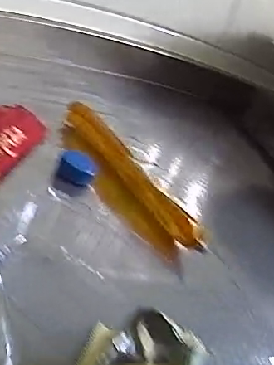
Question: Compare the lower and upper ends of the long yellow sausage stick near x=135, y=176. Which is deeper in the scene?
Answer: upper

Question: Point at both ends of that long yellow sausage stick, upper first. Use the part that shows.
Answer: x=67, y=107 and x=197, y=251

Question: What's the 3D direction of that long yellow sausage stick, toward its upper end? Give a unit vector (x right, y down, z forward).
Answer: [-0.58, -0.62, 0.53]

